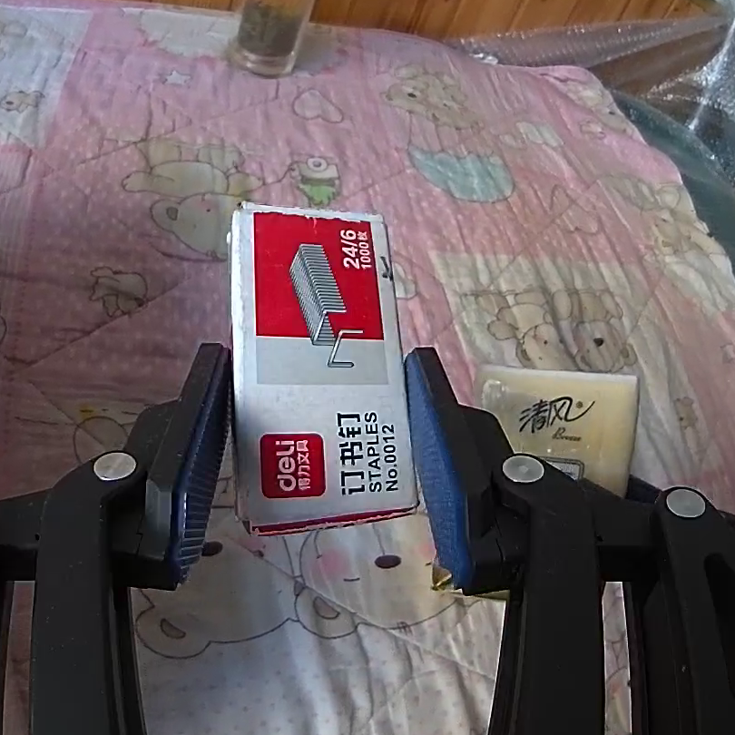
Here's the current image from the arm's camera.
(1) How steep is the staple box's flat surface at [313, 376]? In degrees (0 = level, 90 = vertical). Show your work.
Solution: Normal (right, down, forward): (0.36, -0.22, -0.91)
Up: (0.35, -0.48, -0.81)
Result: 16°
